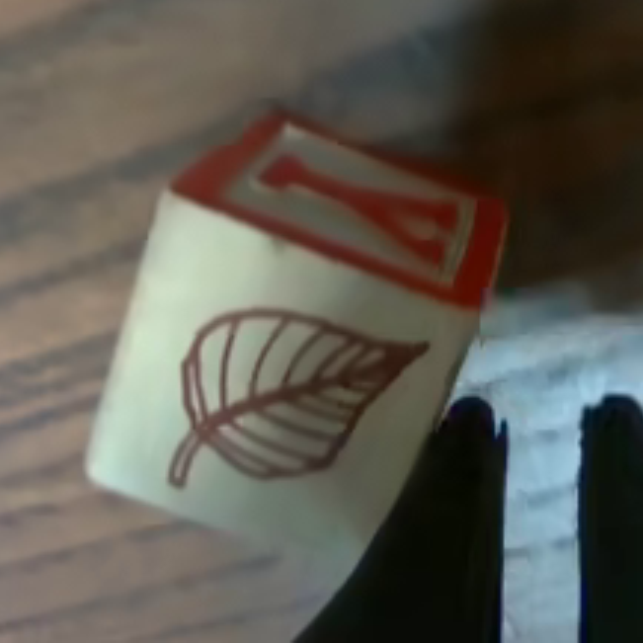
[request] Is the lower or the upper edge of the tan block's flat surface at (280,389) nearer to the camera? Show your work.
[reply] Normal (right, down, forward): (-0.29, 0.28, -0.92)
Result: The upper edge.
